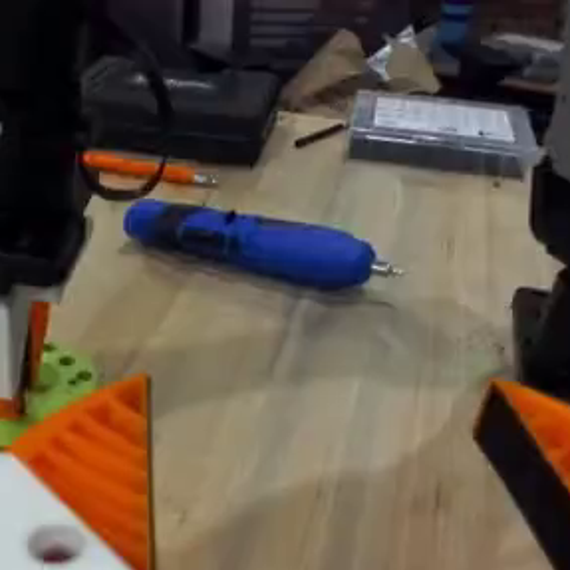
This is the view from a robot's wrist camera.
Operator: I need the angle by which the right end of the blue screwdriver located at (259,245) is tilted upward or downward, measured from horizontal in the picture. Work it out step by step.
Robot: Ends: right (401,275); left (124,217)
Result: Down by 12°.
